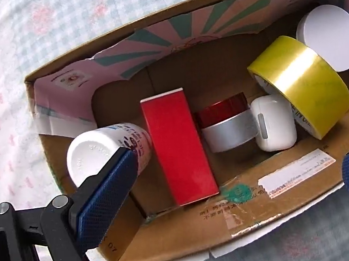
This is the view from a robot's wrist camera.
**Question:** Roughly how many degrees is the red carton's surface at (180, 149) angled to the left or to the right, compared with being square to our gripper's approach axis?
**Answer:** 13 degrees to the right

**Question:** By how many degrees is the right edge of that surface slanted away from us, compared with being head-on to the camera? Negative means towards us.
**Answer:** -2

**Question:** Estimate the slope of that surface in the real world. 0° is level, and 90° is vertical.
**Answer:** 5 degrees

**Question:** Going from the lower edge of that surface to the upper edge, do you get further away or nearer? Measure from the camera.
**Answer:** nearer

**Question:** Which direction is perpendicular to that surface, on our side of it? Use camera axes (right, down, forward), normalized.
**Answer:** [-0.06, 0.08, -1.00]

